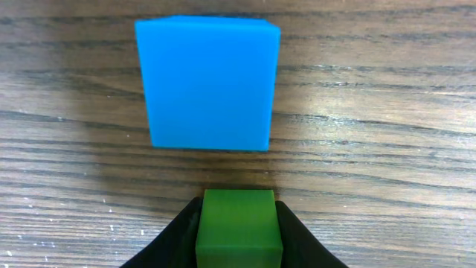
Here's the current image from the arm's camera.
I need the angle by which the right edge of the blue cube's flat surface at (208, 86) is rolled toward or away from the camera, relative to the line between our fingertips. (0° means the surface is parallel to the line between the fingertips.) 0 degrees
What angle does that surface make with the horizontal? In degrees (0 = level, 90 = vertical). 2 degrees
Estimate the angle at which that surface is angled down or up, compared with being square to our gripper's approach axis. 1 degree up
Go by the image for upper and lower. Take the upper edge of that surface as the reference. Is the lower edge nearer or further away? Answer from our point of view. further away
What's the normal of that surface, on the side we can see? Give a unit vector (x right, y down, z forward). (-0.02, 0.45, -0.89)
